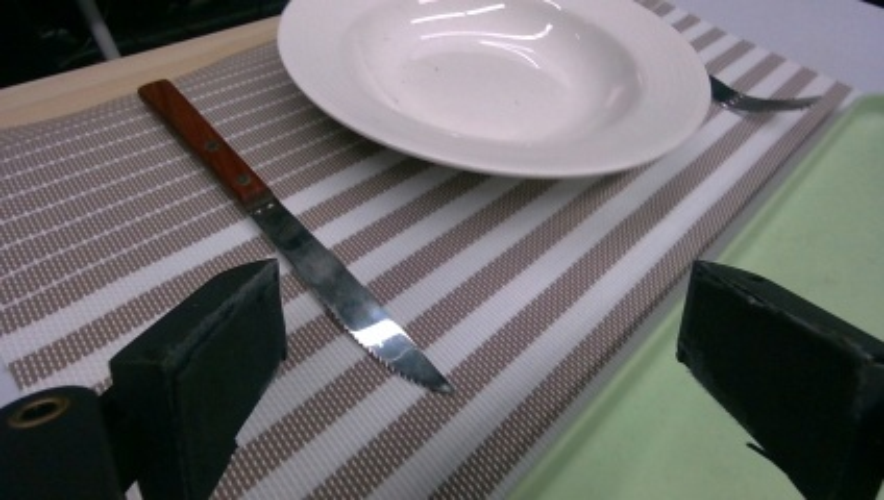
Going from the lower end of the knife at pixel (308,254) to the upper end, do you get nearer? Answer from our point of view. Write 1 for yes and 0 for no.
0

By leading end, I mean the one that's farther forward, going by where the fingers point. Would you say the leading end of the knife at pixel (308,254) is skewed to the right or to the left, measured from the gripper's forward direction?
left

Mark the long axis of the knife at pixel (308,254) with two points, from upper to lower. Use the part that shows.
(152,81) and (441,402)

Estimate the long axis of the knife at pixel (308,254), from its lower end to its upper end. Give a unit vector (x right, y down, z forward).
x=-0.68, y=-0.64, z=0.35

